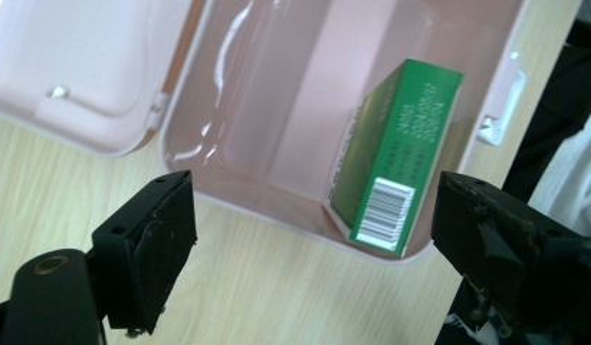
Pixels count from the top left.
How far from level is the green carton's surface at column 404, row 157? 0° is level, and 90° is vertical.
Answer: 1 degree
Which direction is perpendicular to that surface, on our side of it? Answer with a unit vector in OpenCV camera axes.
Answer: [0.03, 0.05, -1.00]
